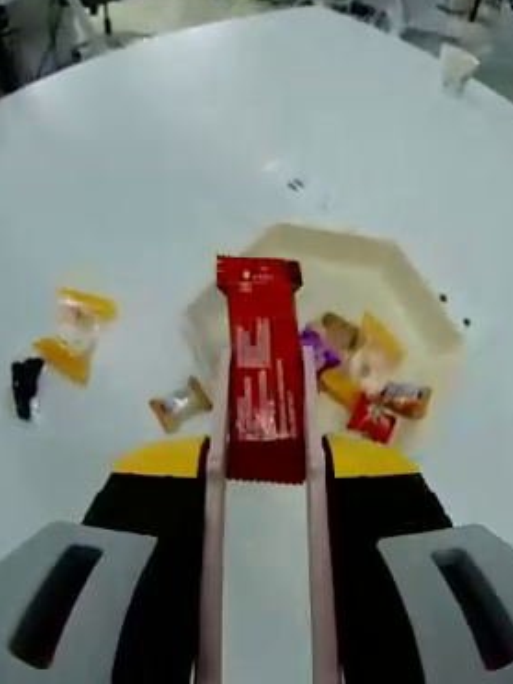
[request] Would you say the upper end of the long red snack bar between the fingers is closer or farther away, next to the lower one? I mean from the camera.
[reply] farther away
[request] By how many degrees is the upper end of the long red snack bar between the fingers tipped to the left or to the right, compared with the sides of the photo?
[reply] right by 1 deg
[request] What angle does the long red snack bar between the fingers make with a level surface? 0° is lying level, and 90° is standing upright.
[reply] 0 deg
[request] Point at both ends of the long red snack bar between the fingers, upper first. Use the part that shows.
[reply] (266, 254) and (262, 484)
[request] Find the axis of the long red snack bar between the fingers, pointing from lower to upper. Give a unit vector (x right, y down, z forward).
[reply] [0.03, -0.91, 0.42]
